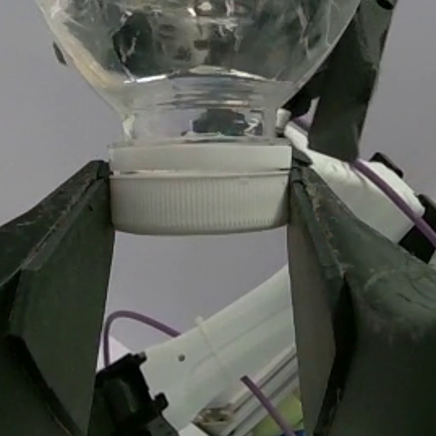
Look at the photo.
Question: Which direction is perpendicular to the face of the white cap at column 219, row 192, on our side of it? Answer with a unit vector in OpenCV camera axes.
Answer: x=0.19, y=0.13, z=-0.97

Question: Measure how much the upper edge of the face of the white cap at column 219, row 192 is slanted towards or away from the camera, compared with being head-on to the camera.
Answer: 6° towards

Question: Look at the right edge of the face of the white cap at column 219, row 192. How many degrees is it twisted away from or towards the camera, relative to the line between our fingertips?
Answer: 12° away

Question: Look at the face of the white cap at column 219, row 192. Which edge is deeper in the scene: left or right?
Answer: right

